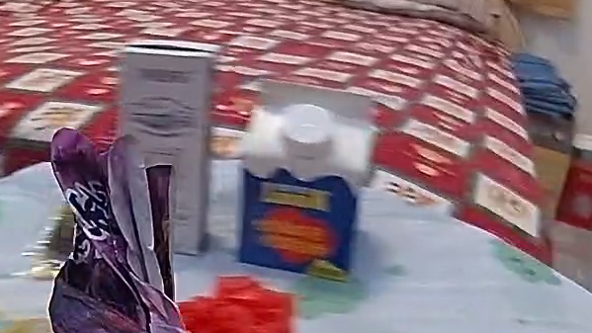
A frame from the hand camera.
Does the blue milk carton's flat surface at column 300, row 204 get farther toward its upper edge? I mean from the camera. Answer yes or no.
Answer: no
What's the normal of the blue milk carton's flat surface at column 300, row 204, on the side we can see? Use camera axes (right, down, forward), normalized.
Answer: [-0.14, 0.39, -0.91]
